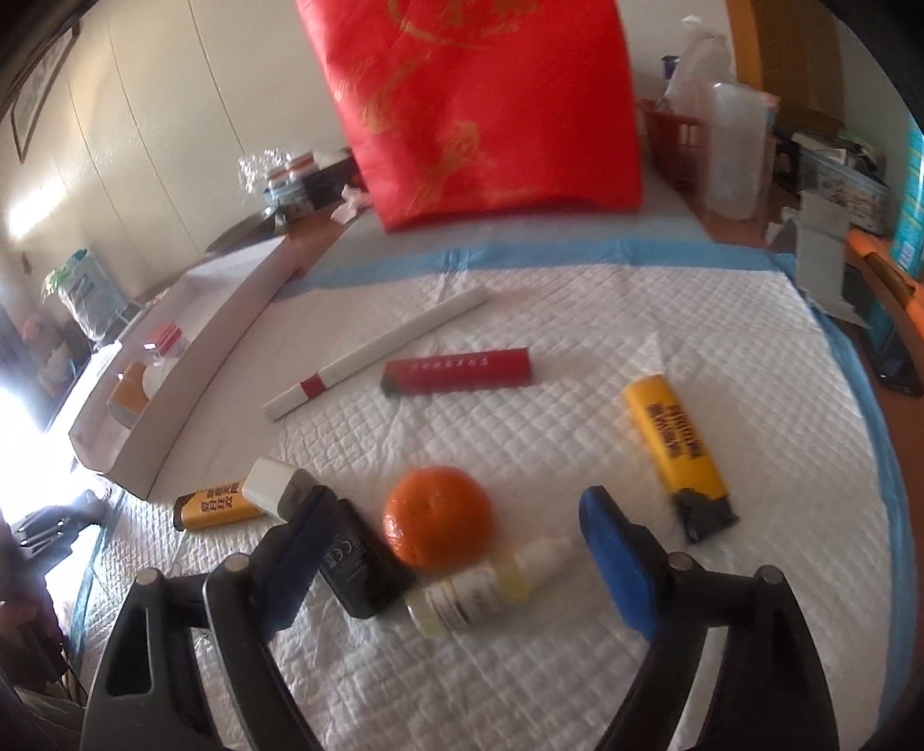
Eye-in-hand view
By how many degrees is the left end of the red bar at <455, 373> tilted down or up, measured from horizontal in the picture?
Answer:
7° down.
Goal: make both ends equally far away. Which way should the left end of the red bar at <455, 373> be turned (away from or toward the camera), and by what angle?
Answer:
Turn it 12° toward the camera.
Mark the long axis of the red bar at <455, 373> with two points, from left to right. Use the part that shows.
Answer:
<380, 382> and <531, 364>
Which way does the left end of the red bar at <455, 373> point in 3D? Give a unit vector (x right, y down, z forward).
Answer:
x=-0.98, y=0.11, z=0.18
